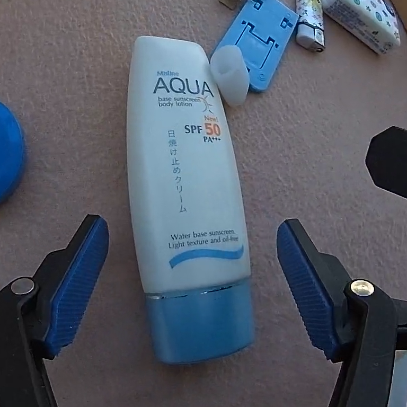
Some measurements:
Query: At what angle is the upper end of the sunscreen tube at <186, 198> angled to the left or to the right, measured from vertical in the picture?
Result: 6° to the left
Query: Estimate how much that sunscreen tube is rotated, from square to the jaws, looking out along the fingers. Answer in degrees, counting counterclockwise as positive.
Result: 8
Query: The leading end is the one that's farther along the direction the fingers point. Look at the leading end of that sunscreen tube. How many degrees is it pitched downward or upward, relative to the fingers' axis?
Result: 53° upward
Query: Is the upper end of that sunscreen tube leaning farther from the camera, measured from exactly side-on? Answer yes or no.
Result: Yes
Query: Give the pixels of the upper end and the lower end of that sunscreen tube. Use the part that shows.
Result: <170, 32> and <205, 361>
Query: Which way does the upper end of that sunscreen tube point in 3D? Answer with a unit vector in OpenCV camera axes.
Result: (-0.12, -0.98, 0.16)
